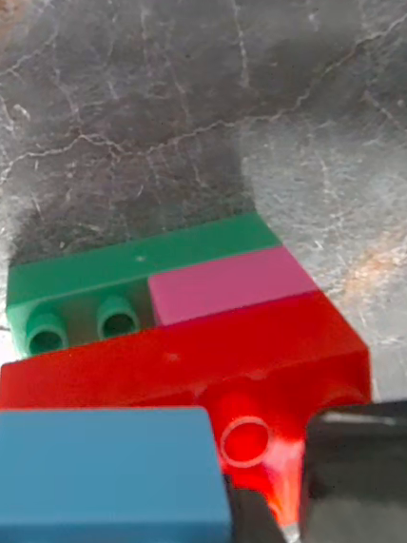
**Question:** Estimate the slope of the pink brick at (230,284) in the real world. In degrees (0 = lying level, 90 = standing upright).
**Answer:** 2 degrees

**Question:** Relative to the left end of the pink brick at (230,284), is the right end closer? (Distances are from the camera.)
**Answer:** no

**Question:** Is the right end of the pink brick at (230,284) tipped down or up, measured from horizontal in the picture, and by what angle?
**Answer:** 13 degrees up

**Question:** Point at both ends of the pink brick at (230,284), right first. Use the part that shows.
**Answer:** (312,264) and (152,303)

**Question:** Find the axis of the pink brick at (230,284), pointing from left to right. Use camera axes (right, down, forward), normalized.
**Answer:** [0.95, -0.22, 0.20]

